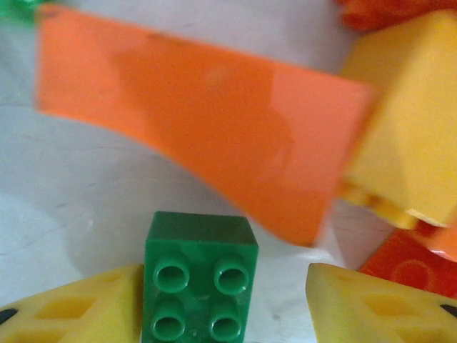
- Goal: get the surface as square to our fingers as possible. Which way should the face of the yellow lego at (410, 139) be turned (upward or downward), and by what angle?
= turn it down by 10 deg
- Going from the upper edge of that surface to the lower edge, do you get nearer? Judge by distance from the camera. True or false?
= false
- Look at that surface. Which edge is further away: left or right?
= right
